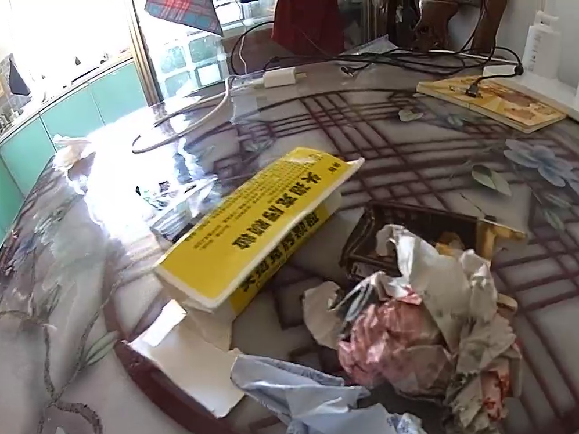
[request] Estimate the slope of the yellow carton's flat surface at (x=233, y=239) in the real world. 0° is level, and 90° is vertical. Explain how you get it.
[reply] Normal (right, down, forward): (-0.02, -0.70, -0.71)
Up: (-0.18, -0.78, -0.60)
Result: 12 degrees
